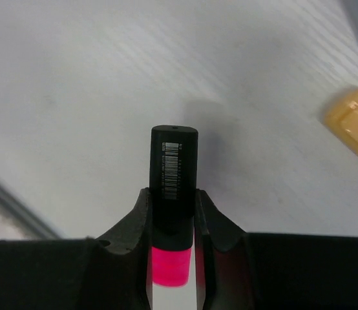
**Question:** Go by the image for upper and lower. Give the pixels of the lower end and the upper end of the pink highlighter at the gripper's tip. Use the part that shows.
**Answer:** (x=171, y=287) and (x=173, y=125)

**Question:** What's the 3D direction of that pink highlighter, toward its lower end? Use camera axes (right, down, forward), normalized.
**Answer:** [-0.02, 0.96, 0.29]

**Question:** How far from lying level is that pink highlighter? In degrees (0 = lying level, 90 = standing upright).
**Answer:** 6 degrees

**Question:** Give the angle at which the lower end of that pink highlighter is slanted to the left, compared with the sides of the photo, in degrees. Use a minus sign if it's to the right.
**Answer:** 1

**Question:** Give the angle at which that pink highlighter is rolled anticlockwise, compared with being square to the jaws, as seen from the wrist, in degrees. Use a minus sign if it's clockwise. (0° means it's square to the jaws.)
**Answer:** -2

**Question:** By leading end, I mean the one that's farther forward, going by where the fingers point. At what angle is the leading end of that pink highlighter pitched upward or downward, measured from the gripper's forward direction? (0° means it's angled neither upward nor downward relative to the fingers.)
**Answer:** upward by 59 degrees

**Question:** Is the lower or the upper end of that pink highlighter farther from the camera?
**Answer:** the lower end

